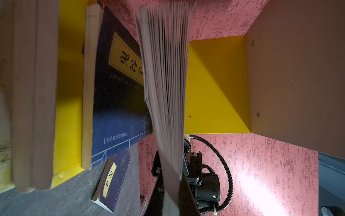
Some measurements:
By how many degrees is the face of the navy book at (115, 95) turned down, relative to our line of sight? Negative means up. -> 2
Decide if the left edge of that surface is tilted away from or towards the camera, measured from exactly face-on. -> towards
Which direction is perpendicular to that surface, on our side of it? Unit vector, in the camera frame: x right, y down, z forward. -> (0.98, 0.05, -0.18)
